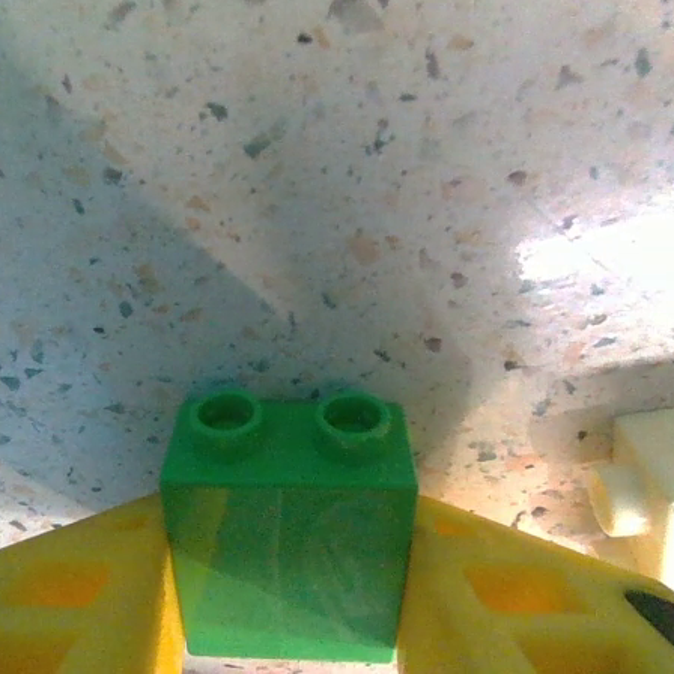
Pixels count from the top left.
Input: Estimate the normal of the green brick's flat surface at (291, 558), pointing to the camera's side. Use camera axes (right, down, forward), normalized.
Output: (0.06, 0.48, -0.87)
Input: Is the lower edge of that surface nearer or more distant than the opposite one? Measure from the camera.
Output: more distant
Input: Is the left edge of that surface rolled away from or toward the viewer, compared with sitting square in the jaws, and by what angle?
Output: 0°
